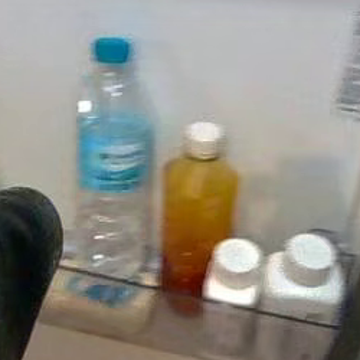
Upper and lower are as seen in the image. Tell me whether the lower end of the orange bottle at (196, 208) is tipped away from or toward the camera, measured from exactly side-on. away
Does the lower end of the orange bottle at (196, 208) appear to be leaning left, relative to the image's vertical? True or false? true
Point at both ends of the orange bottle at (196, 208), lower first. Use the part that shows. (180, 293) and (212, 122)
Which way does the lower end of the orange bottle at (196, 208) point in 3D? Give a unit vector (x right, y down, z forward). x=-0.14, y=0.88, z=0.45
